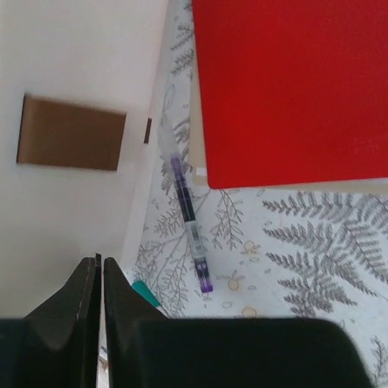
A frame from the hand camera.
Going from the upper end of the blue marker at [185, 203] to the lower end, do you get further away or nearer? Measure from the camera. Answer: Nearer
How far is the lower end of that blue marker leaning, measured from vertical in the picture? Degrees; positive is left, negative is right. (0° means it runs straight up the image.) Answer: -15
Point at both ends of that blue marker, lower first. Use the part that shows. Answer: [209, 292] and [160, 115]
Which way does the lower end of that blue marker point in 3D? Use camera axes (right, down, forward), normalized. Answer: x=0.26, y=0.95, z=-0.15
